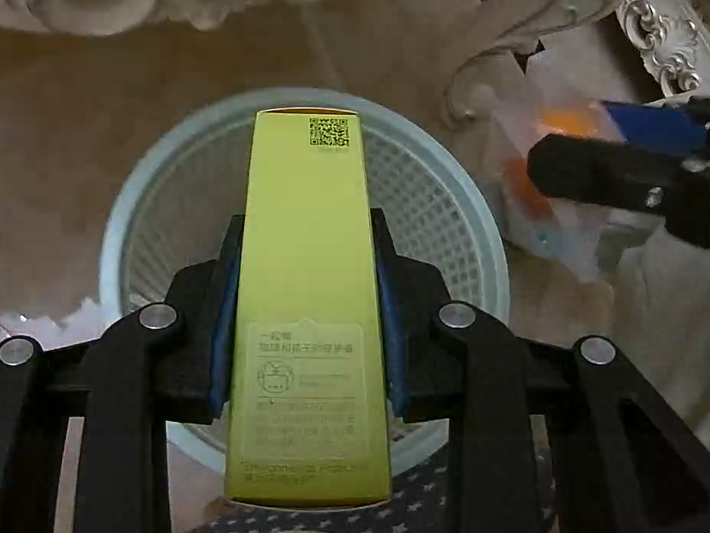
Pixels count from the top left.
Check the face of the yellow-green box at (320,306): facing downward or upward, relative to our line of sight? up
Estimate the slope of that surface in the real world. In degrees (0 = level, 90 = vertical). 23 degrees
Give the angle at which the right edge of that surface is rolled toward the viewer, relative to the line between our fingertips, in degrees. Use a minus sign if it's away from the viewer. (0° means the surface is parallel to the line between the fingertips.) -2
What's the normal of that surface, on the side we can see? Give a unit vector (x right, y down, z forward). x=0.13, y=-0.51, z=-0.85
